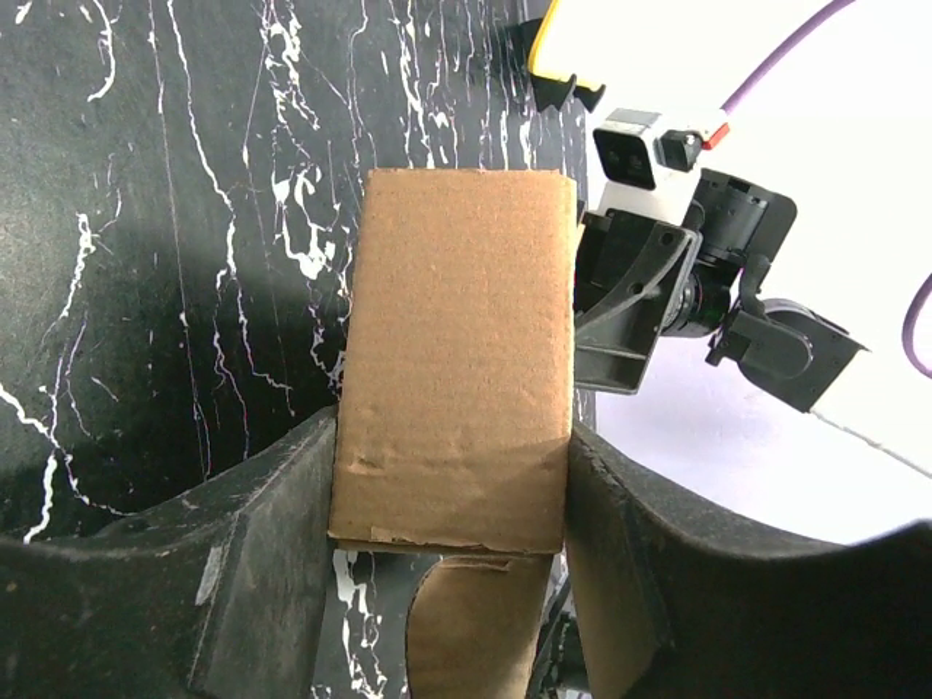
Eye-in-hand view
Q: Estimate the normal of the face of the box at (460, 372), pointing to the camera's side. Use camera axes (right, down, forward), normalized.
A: (-0.01, -0.24, -0.97)
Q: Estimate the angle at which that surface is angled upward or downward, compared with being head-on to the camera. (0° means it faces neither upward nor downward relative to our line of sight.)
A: 11° up.
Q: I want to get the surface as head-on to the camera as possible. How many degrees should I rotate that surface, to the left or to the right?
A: Turn it 1° right.
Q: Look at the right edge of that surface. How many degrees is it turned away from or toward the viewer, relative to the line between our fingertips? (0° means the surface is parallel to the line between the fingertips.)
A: 1° toward.
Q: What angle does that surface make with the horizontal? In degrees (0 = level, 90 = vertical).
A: 67°.
